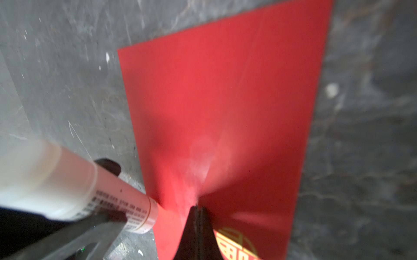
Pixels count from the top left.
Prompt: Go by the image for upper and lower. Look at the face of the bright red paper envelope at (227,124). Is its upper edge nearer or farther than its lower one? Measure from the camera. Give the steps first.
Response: Normal (right, down, forward): (-0.50, 0.29, -0.82)
Result: Nearer.

